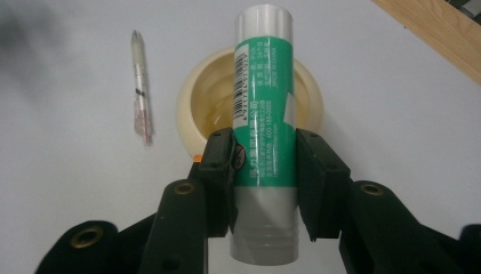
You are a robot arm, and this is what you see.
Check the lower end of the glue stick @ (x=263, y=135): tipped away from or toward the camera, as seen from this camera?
toward

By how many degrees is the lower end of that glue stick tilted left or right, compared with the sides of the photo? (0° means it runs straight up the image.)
0 degrees

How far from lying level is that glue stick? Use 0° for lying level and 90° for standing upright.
11 degrees

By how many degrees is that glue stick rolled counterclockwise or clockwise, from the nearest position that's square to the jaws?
0 degrees

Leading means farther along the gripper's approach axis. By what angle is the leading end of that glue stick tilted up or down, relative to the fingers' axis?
up by 64 degrees

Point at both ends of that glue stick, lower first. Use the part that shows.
(x=264, y=264) and (x=263, y=4)

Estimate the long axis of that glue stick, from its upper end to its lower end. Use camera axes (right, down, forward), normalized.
(-0.01, 0.99, -0.15)

